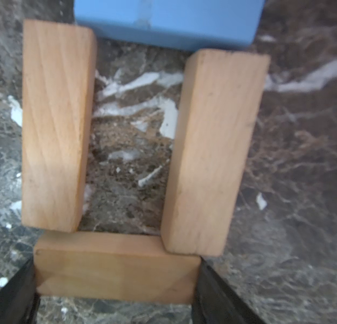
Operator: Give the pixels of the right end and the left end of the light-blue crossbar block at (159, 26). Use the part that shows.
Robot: (255, 32) and (75, 21)
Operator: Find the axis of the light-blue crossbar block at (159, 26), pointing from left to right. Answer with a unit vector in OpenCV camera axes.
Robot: x=0.97, y=0.11, z=0.21
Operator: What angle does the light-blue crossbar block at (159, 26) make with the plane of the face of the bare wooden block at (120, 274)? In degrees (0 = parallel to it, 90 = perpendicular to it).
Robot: 5 deg
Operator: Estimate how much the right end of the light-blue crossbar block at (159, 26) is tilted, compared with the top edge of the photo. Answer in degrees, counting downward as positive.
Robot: 4
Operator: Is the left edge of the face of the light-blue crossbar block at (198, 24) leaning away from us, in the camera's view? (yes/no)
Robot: no
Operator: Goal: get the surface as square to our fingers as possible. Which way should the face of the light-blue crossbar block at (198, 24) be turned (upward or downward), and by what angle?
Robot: turn it down by 12 deg
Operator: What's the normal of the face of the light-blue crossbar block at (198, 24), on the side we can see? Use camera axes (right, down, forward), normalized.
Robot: x=0.19, y=0.25, z=-0.95
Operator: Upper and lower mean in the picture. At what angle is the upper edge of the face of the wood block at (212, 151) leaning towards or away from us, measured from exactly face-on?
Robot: towards by 12 deg
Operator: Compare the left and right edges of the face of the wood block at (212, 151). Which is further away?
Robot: right
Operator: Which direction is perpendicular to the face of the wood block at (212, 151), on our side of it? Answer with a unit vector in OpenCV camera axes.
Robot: x=0.22, y=0.23, z=-0.95
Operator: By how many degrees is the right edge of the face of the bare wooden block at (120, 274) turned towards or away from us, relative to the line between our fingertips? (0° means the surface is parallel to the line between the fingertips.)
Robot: towards by 1 deg
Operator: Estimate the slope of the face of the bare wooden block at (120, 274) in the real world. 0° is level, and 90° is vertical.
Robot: 2 deg
